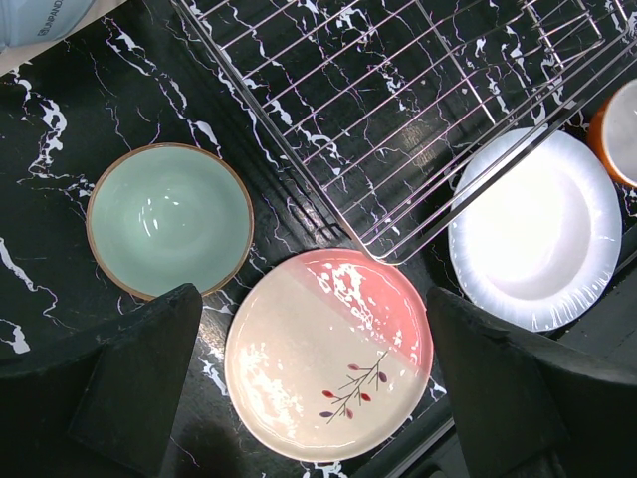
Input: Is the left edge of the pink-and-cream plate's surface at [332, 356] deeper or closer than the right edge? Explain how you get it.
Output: Normal (right, down, forward): x=0.23, y=0.02, z=-0.97
Result: closer
